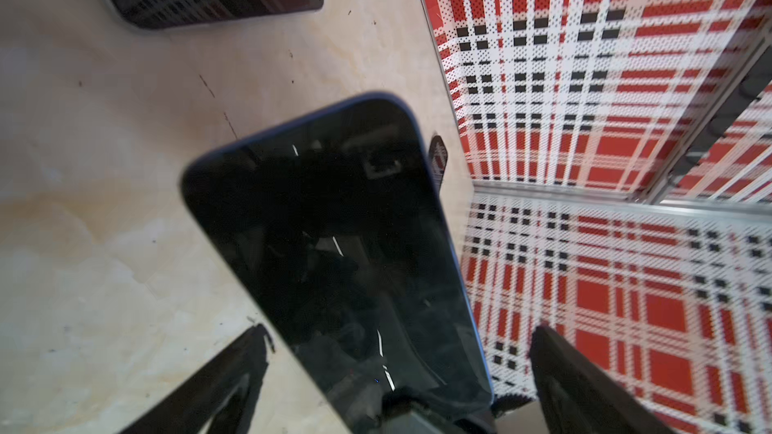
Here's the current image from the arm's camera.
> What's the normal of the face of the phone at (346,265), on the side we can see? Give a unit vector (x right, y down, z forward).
x=0.06, y=0.51, z=-0.86
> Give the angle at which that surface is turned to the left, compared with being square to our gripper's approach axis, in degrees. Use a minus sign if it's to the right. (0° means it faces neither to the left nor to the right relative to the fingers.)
-5
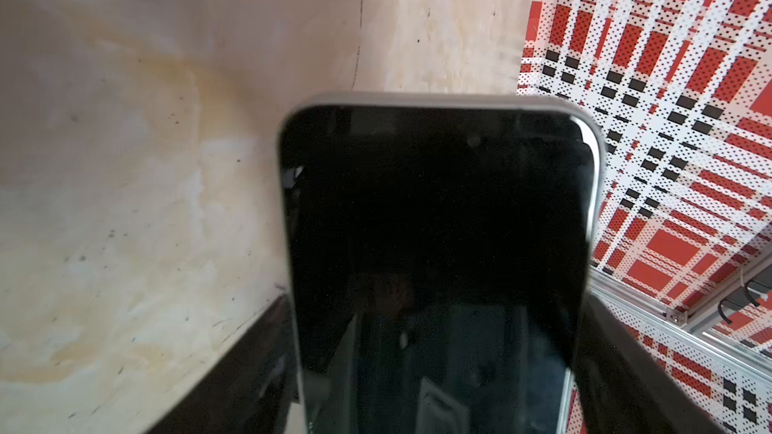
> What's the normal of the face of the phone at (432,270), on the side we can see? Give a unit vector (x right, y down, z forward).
x=-0.10, y=0.51, z=-0.85
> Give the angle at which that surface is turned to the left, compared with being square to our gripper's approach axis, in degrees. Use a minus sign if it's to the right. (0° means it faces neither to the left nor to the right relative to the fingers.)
0
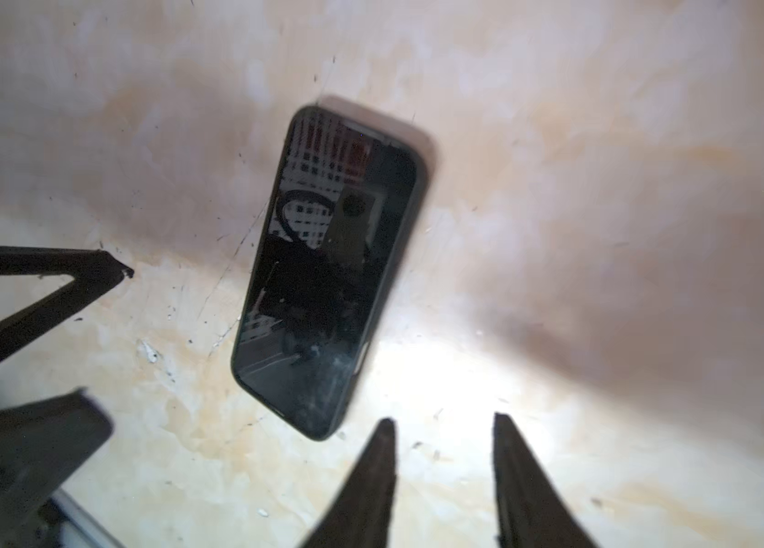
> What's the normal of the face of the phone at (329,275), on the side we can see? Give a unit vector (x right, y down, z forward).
x=-0.48, y=0.11, z=-0.87
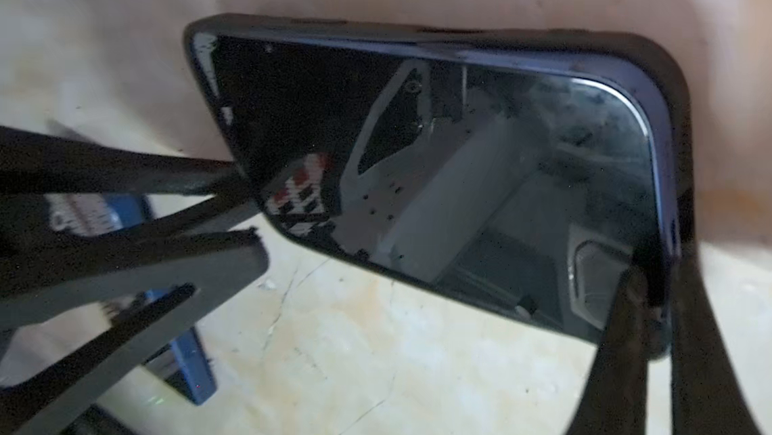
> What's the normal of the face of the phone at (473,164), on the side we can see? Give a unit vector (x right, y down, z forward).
x=-0.70, y=0.57, z=-0.44
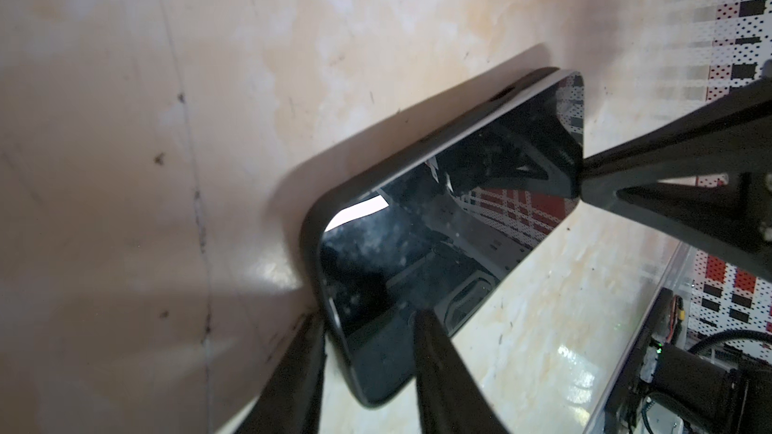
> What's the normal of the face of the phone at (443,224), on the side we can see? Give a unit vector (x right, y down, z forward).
x=0.60, y=0.29, z=-0.75
